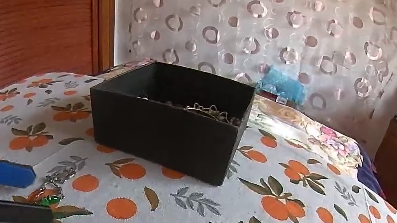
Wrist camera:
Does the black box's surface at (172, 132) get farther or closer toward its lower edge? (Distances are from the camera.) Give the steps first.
Normal (right, down, forward): [-0.30, 0.34, -0.89]
Result: farther
